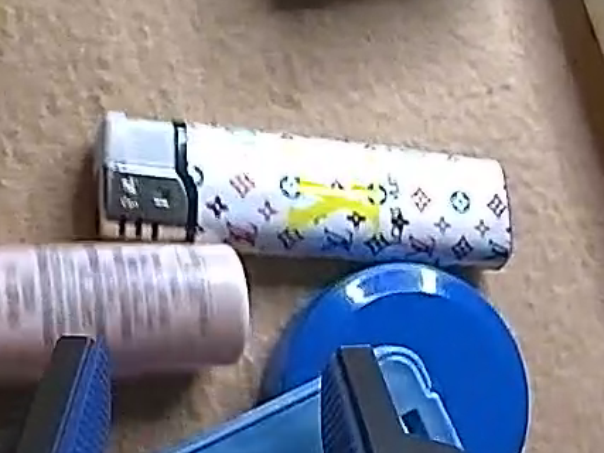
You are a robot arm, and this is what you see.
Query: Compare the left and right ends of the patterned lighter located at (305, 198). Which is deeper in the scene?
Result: Right.
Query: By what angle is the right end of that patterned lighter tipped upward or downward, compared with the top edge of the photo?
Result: Down by 6 degrees.
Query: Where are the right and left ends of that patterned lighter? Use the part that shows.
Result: (516, 219) and (94, 174)
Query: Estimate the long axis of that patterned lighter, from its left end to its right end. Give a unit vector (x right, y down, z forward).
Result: (0.93, 0.09, 0.36)
